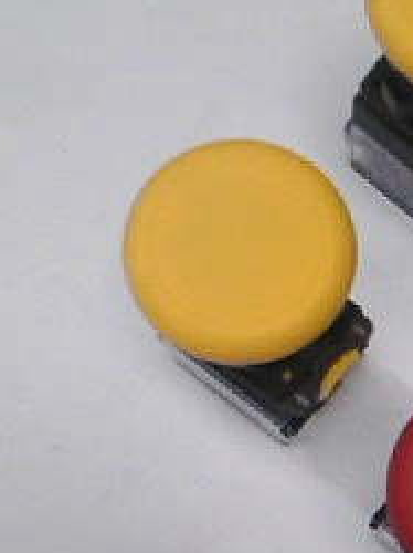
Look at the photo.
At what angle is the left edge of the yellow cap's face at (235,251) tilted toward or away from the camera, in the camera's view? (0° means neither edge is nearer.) 5 deg away
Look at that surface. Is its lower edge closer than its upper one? yes
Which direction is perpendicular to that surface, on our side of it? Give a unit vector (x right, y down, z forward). (-0.10, -0.31, -0.95)
